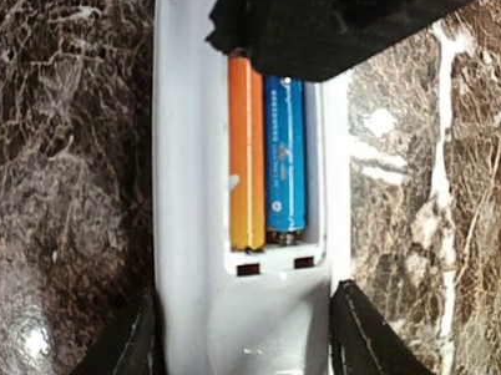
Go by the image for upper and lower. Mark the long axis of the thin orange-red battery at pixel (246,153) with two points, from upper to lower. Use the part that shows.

(244,57) and (248,250)

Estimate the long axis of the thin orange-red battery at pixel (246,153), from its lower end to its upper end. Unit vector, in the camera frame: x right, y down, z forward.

[-0.03, -1.00, -0.04]

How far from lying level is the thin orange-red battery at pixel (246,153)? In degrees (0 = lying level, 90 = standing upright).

1°.

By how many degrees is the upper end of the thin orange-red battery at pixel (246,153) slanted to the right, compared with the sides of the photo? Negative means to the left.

-1

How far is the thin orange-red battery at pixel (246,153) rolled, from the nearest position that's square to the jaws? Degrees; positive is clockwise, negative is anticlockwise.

0

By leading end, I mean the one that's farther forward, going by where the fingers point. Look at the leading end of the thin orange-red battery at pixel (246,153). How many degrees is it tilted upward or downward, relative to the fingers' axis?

Upward by 54°.

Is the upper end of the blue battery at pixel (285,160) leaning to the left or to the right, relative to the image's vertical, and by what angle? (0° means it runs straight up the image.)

To the left by 1°.

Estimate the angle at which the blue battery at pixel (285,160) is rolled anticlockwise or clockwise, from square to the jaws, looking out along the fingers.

0°.

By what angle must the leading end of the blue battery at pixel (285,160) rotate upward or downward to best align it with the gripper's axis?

Turn it downward by 56°.

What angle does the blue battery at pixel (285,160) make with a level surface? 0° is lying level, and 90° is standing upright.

1°.

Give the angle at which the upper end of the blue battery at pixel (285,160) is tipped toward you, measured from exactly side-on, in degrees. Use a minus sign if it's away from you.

1

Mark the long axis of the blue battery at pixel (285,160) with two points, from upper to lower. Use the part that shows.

(283,77) and (286,243)

